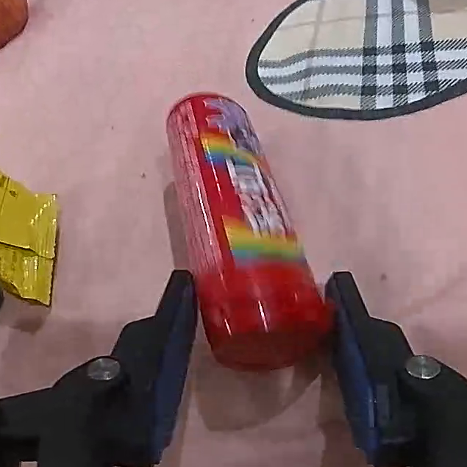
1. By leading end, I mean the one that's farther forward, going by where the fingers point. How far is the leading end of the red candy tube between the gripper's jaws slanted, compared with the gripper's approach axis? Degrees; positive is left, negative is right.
17
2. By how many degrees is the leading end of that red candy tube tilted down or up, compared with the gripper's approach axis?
up by 33°
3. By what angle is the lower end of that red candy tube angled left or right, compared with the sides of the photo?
right by 16°
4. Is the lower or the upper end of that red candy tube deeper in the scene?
upper
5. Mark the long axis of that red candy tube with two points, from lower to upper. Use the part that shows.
(280, 369) and (199, 91)
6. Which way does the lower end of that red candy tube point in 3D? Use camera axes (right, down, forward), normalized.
[0.23, 0.81, -0.54]
